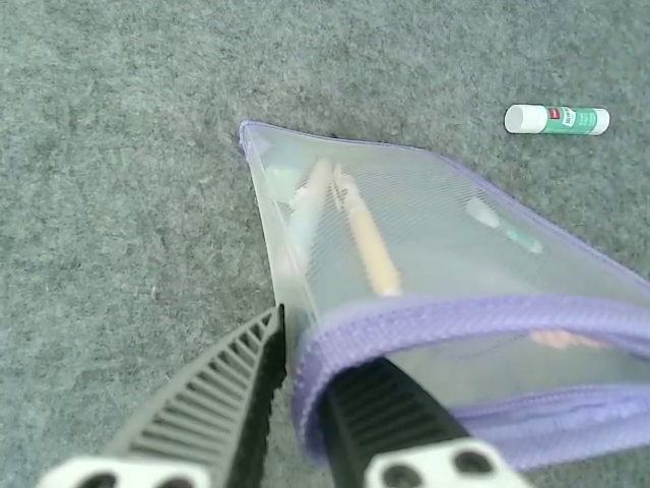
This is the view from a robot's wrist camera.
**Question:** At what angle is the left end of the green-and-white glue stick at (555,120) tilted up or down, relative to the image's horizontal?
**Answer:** up by 2 deg

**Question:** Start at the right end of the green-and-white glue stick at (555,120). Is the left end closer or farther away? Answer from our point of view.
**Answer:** closer

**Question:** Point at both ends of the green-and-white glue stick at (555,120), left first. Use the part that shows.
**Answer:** (504,119) and (609,122)

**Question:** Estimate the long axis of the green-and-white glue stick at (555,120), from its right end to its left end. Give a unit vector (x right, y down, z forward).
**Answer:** (-0.95, 0.05, -0.30)

